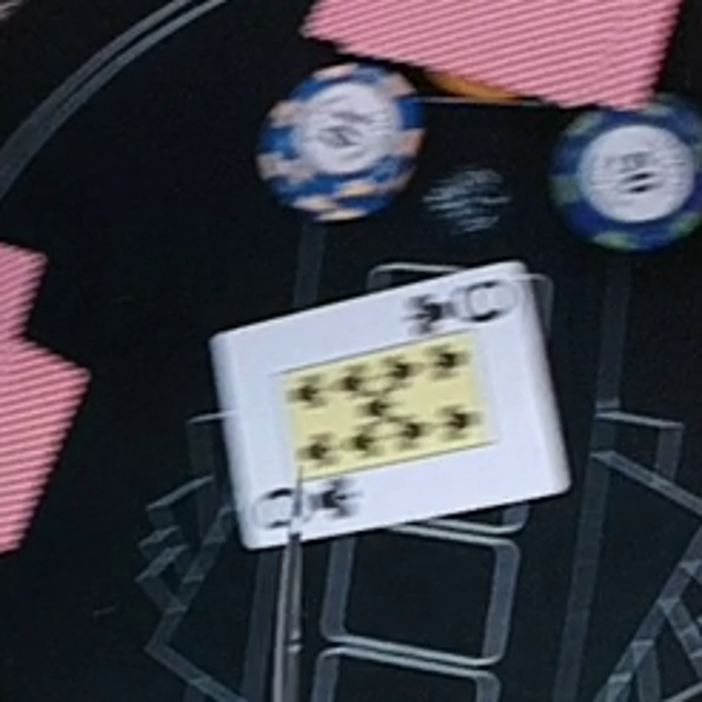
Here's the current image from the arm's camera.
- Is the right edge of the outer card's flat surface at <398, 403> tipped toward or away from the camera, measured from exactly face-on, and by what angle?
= 14 degrees toward
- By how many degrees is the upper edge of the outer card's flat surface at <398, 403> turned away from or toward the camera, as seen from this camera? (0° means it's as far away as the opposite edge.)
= 6 degrees away
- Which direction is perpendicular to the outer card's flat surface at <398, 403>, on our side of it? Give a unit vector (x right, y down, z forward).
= [-0.29, -0.15, -0.95]
